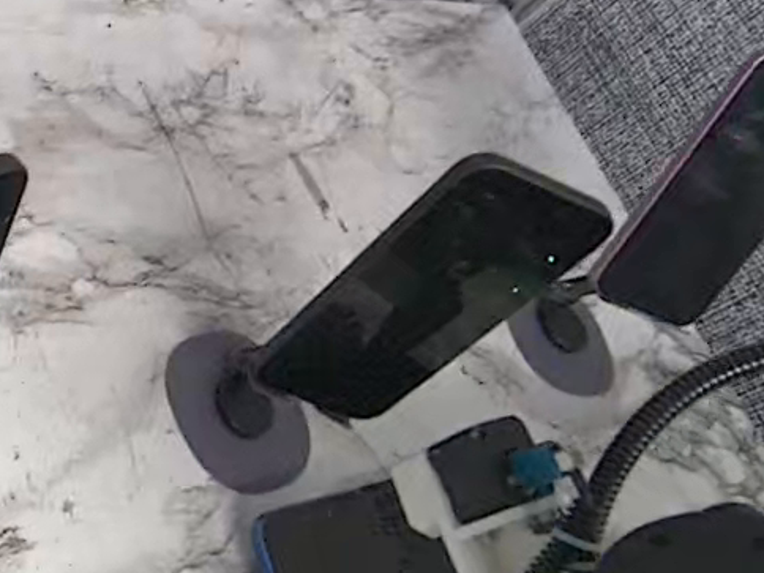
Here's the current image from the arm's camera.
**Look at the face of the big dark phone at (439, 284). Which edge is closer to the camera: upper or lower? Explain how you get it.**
Normal (right, down, forward): [0.19, 0.74, -0.64]
Result: the upper edge

